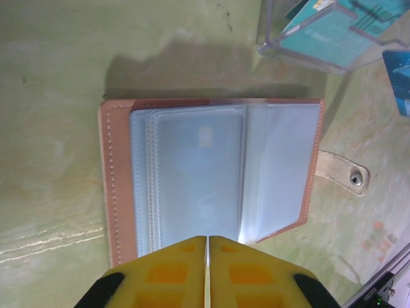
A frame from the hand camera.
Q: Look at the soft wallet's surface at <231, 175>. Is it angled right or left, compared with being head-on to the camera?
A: Right.
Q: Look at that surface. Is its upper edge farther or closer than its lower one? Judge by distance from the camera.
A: Closer.
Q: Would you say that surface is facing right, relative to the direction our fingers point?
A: Yes.
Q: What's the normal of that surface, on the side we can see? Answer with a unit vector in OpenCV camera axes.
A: (0.57, 0.23, -0.79)
